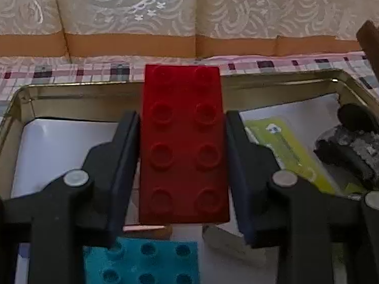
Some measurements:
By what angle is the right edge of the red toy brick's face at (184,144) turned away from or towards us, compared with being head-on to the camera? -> 3 degrees away
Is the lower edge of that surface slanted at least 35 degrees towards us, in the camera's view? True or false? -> False
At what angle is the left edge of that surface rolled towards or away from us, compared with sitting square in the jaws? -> 1 degree towards
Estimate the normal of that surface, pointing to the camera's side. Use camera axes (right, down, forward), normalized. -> [0.07, -0.31, -0.95]
